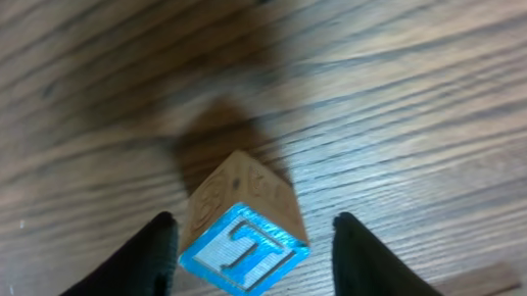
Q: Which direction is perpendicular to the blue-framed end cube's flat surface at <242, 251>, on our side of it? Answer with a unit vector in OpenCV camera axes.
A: (0.07, 0.47, -0.88)
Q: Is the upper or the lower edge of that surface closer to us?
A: the upper edge
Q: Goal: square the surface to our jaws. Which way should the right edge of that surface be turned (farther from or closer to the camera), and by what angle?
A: turn it 2 degrees closer to the camera
